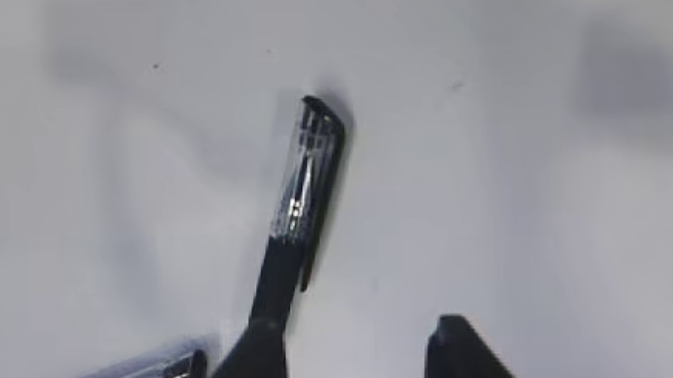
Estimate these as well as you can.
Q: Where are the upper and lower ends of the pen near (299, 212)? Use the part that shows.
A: (330, 101) and (268, 326)
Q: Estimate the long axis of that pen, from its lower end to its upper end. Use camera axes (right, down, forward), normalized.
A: (0.27, -0.95, -0.18)
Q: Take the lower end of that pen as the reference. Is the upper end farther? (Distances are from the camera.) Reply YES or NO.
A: NO
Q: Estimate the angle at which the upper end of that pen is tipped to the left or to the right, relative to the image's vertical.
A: 15° to the right
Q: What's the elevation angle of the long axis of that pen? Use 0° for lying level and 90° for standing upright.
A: 3°
